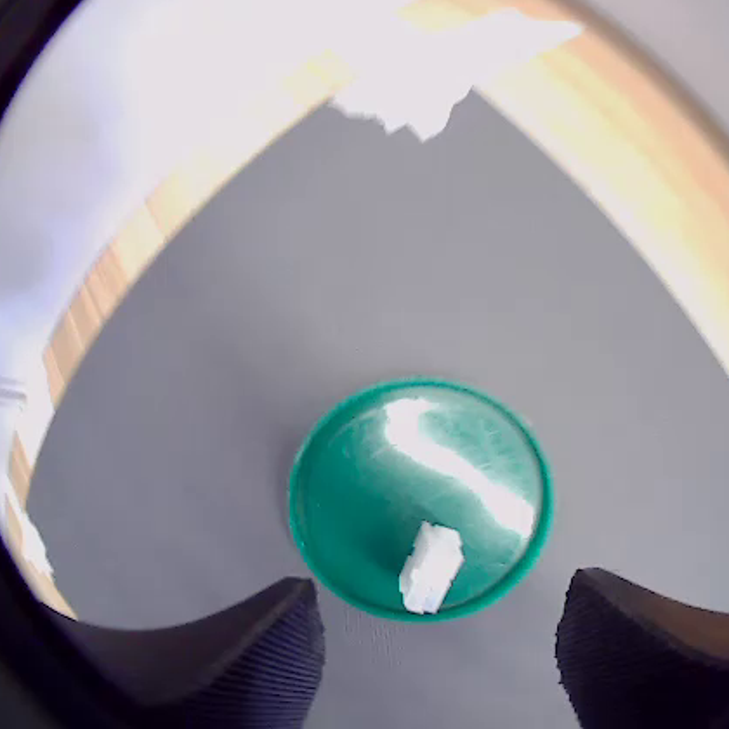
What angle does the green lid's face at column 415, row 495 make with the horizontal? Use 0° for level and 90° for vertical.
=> 1 degree
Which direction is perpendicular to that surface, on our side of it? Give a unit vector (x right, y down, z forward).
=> (-0.11, -0.07, -0.99)
